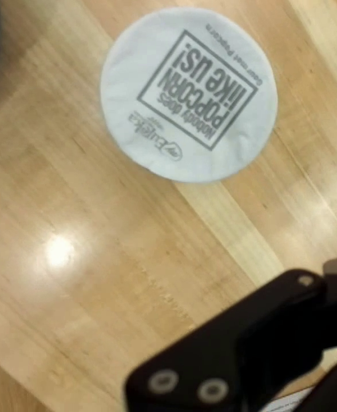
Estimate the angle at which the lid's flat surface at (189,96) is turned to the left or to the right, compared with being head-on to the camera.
0 deg

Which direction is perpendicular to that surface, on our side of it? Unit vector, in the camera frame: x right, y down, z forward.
(-0.03, 0.29, -0.96)

